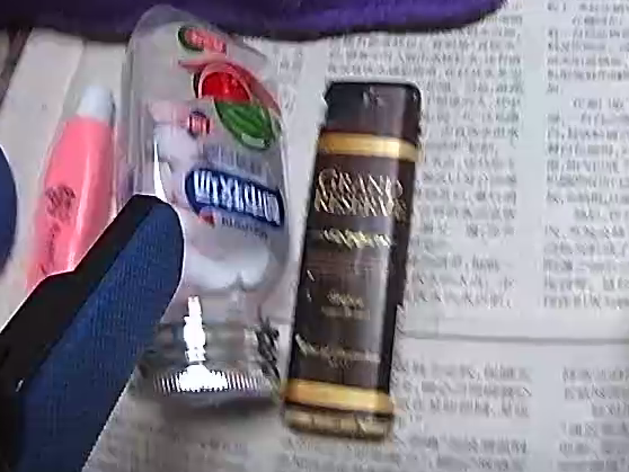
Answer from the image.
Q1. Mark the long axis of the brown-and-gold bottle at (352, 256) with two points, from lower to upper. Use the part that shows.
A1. (329, 434) and (378, 77)

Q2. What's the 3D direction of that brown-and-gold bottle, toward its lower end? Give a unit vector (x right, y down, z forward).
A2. x=-0.16, y=0.96, z=-0.24

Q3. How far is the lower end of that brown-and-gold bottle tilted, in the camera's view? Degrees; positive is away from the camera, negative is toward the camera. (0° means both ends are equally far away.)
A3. -14

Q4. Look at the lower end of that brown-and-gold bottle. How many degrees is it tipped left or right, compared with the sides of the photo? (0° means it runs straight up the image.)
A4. left by 8 degrees

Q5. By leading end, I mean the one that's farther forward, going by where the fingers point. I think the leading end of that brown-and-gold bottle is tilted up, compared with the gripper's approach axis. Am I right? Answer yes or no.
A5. yes

